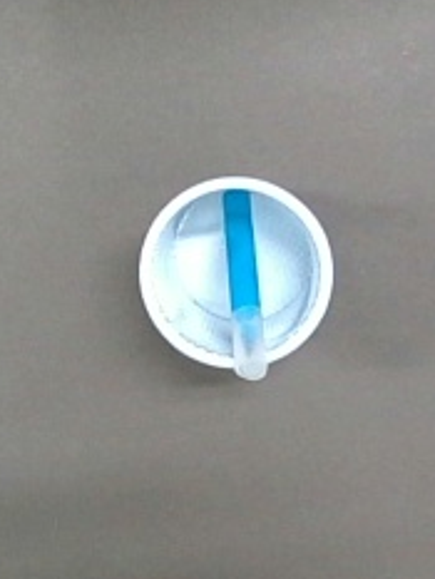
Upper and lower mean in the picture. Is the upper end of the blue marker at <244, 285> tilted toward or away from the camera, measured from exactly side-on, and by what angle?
43 degrees away
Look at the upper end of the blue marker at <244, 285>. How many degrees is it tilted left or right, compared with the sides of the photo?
5 degrees left
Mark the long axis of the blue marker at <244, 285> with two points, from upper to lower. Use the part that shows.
<236, 189> and <252, 379>
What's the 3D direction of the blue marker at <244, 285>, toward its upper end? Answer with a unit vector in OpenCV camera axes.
[-0.04, -0.74, 0.67]
